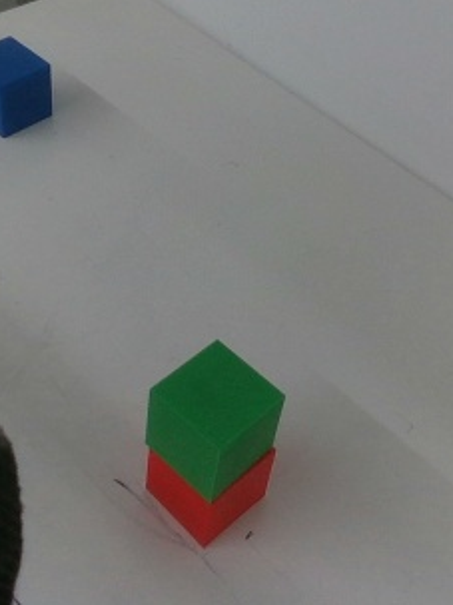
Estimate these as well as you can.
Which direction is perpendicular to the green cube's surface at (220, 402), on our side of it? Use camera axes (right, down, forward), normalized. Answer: [0.13, -0.59, -0.79]
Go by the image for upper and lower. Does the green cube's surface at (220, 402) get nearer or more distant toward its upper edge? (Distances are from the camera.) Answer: more distant
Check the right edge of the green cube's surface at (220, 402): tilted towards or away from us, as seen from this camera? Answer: away
